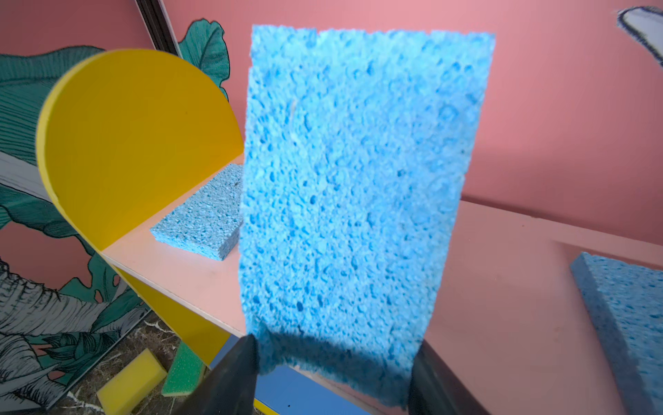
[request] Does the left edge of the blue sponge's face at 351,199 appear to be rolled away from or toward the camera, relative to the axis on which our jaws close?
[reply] away from the camera
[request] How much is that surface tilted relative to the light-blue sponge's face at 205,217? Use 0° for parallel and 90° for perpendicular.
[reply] 61°
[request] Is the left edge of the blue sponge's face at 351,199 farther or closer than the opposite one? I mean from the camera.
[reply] farther
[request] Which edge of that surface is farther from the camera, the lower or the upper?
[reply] the lower edge
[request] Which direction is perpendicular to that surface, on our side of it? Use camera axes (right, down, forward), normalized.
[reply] (-0.23, 0.17, -0.96)
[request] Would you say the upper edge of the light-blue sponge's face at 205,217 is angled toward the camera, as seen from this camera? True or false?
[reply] false
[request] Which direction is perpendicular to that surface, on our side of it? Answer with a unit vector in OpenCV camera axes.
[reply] (-0.04, -0.77, -0.64)
